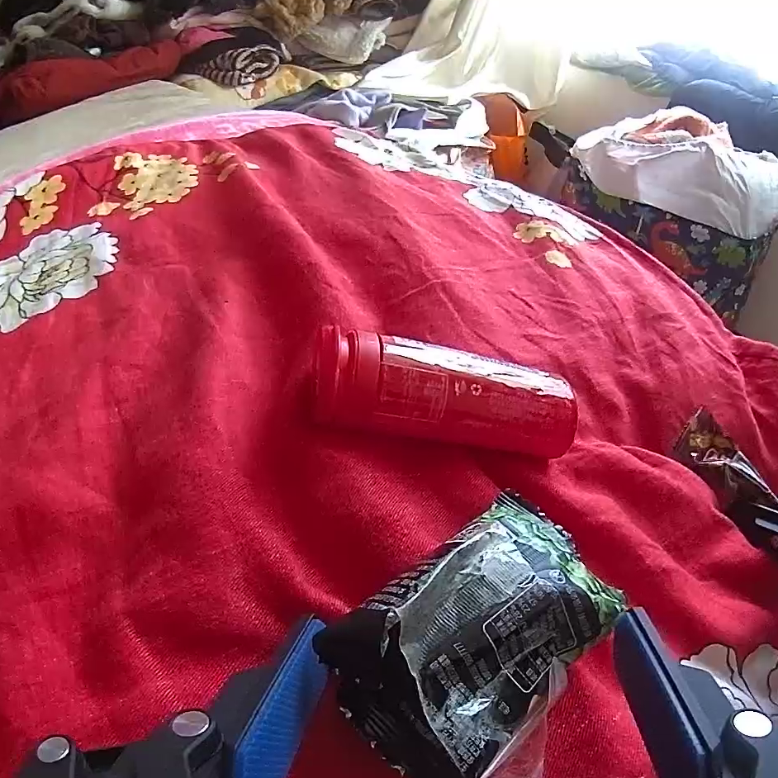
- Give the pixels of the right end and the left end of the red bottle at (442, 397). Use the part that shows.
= (578, 426) and (306, 373)
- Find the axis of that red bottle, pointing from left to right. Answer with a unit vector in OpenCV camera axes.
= [0.95, 0.18, 0.27]
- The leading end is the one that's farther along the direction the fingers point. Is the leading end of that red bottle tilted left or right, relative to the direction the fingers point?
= Right
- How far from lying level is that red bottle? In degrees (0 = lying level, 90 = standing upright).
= 13°
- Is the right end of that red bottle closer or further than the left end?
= Further
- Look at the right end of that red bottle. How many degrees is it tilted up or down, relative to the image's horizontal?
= 11° down
